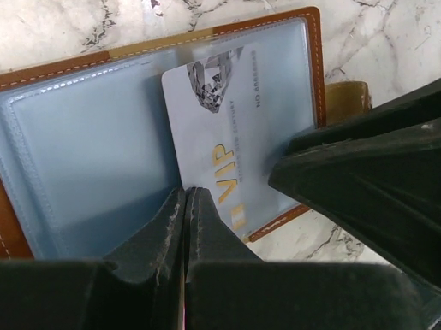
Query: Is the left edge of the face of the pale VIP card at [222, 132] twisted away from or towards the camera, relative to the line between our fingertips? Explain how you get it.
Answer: Normal (right, down, forward): x=0.63, y=0.24, z=-0.74
Line between the fingertips: x=1.00, y=0.00, z=0.04
Result: towards the camera
